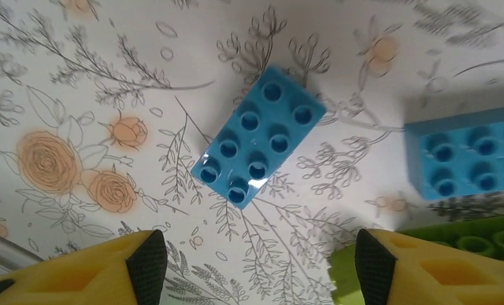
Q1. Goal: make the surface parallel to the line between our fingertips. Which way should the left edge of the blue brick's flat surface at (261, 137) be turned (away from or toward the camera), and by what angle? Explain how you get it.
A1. Normal (right, down, forward): [-0.11, 0.32, -0.94]
Line between the fingertips: [1.00, -0.02, -0.02]
Result: Turn it 6° toward the camera

